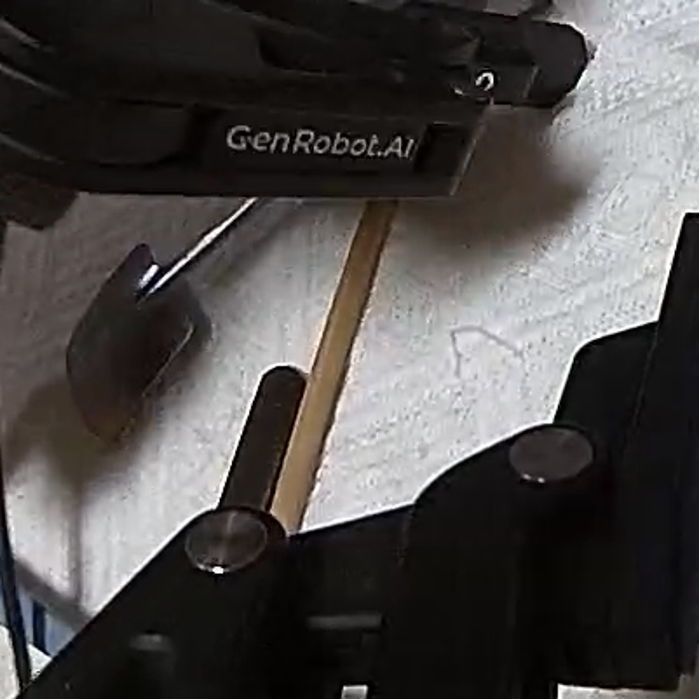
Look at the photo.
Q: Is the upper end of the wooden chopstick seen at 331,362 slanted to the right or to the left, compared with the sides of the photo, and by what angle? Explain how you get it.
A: Ends: upper 383,201; lower 285,523
Result: 17 degrees to the right.
